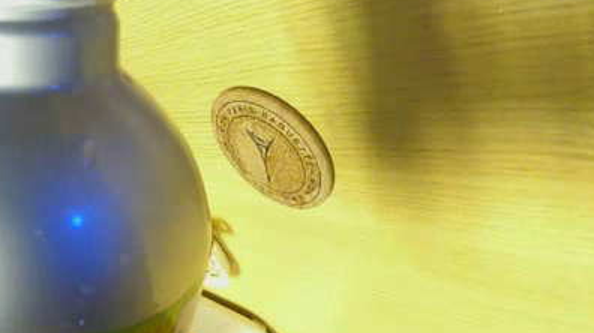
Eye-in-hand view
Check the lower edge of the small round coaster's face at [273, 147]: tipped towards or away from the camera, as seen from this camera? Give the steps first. Normal (right, down, forward): [-0.52, 0.63, -0.57]
Result: Away.
